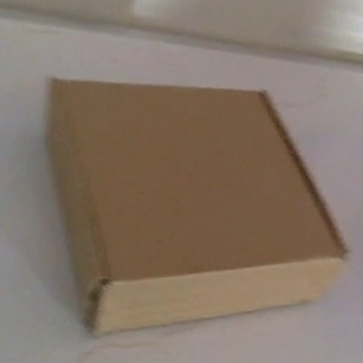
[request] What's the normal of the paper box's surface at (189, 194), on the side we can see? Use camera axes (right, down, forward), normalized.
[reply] [0.23, -0.66, -0.71]
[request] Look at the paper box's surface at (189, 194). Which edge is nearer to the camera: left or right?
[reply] the left edge
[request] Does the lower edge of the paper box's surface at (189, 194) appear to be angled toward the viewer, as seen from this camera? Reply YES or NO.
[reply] YES
